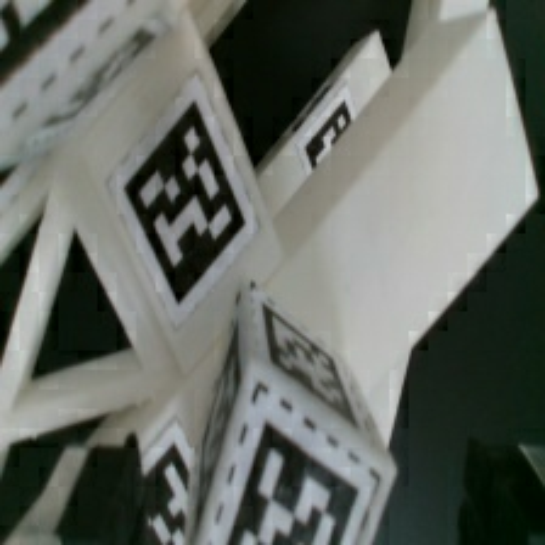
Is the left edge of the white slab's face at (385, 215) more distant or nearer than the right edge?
Nearer.
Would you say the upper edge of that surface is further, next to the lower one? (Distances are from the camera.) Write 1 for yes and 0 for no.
0
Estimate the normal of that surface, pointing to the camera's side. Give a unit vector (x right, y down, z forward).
(0.12, 0.26, -0.96)
